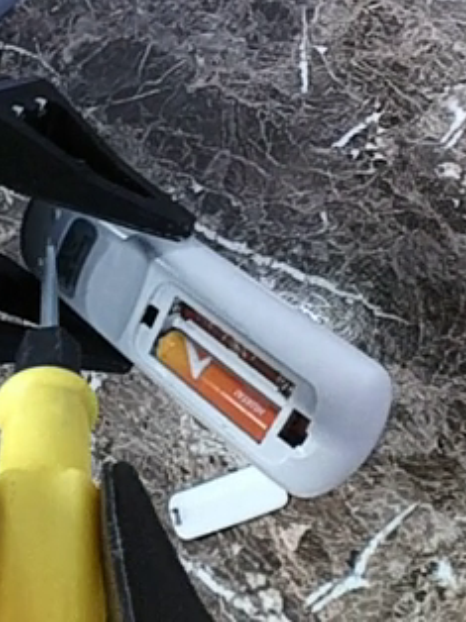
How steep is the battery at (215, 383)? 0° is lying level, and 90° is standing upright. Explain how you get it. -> Ends: right (270, 429); left (161, 336)
Axis, left to right (right, down, forward): x=0.73, y=0.57, z=-0.37
Up: x=-0.30, y=-0.41, z=-0.86
Result: 8 degrees
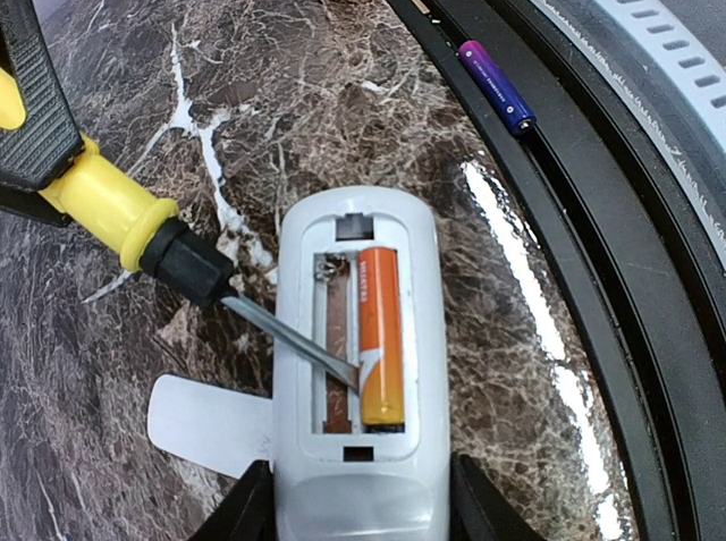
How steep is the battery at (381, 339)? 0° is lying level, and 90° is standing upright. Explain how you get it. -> Ends: upper (376, 247); lower (385, 431)
Axis, lower to upper (right, down, forward): x=-0.04, y=-0.93, z=0.37
Up: x=-0.23, y=-0.28, z=-0.93
Result: 4 degrees
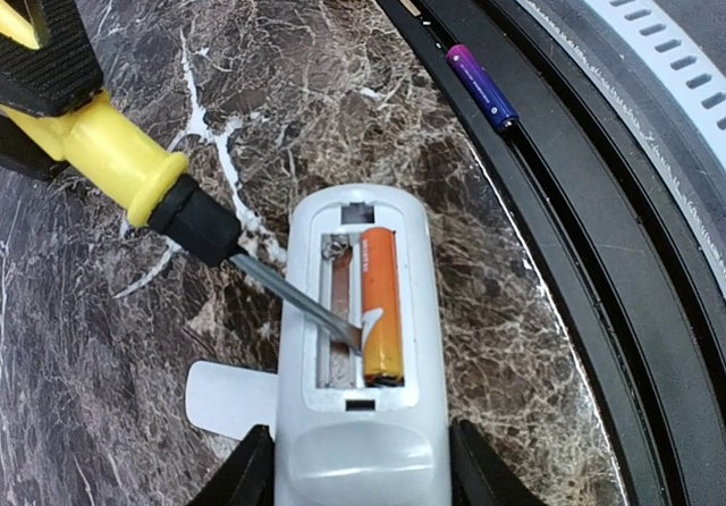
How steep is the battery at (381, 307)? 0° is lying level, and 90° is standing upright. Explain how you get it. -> Ends: upper (375, 227); lower (386, 386)
Axis, lower to upper (right, down, forward): x=-0.04, y=-0.84, z=0.54
Up: x=-0.28, y=-0.26, z=-0.92
Result: 15 degrees
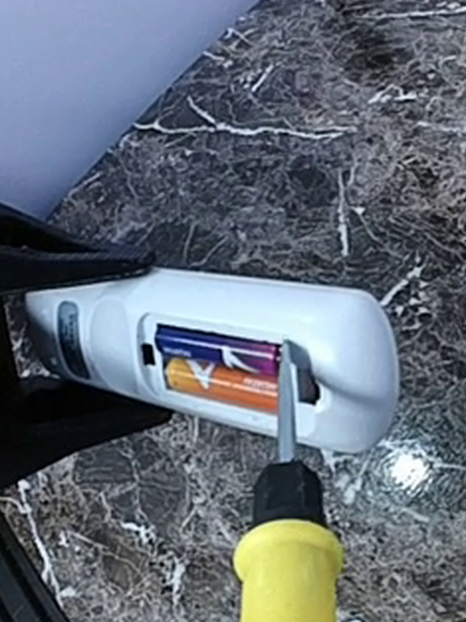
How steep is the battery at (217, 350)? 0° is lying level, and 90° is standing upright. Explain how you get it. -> Ends: right (279, 360); left (155, 339)
Axis, left to right (right, down, forward): x=0.80, y=0.10, z=-0.59
Up: x=-0.49, y=-0.52, z=-0.70
Result: 2 degrees
